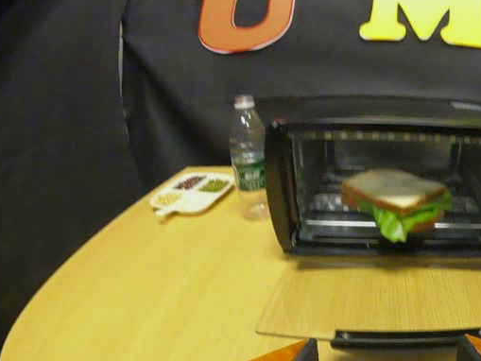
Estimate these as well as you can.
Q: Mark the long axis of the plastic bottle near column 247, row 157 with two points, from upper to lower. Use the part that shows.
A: column 244, row 94 and column 256, row 219
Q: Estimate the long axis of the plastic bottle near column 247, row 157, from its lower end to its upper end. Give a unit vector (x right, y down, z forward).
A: [-0.14, -0.97, -0.18]
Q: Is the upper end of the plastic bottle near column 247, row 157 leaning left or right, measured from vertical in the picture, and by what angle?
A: left by 6°
